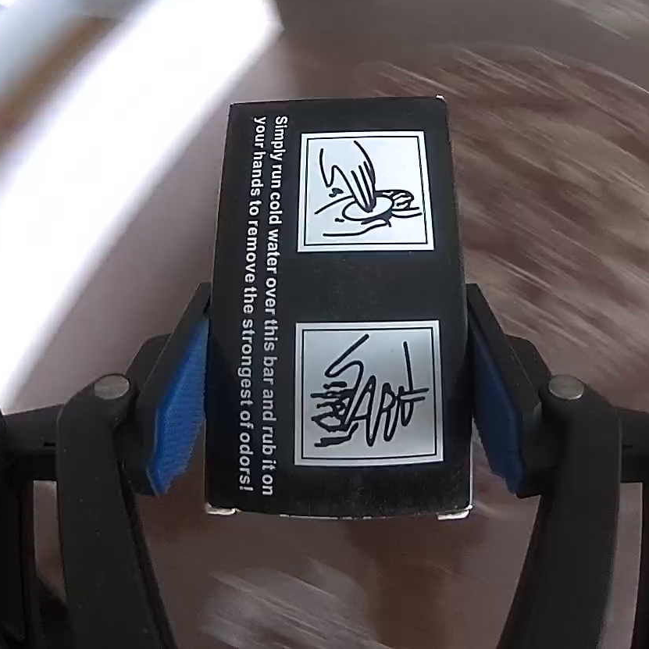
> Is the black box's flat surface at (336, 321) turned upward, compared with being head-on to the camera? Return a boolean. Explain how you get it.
Normal (right, down, forward): [-0.06, -0.19, -0.98]
Result: True
